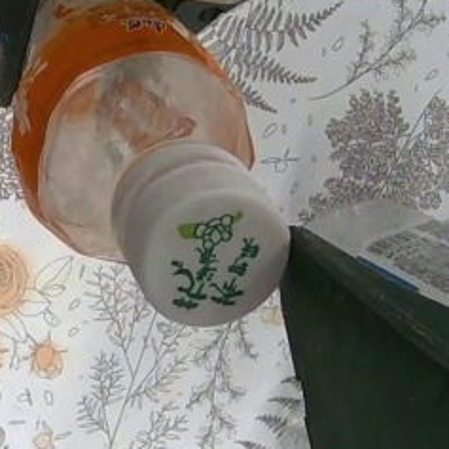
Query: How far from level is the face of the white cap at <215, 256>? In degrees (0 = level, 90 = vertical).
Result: 11°.
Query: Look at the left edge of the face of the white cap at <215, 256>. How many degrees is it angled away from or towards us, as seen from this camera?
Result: 21° towards us.
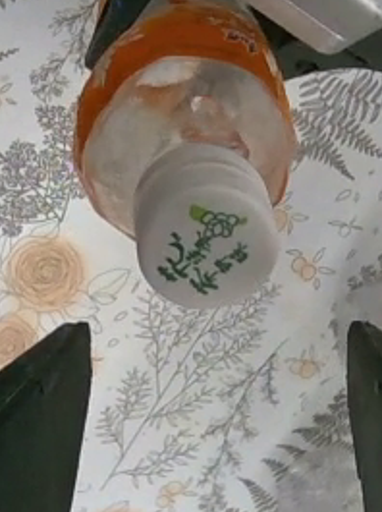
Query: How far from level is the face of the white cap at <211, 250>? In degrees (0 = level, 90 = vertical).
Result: 20°.
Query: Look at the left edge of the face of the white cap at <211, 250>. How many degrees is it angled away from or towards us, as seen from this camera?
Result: 3° towards us.
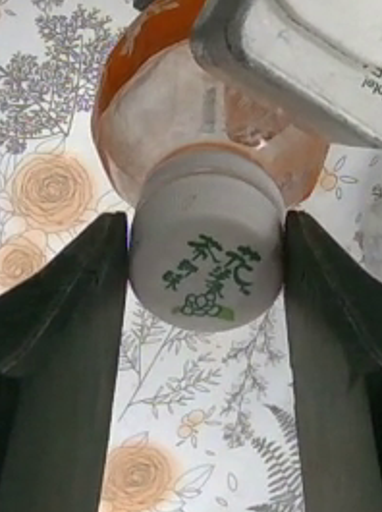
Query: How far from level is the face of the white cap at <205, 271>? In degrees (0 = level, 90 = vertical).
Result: 16°.
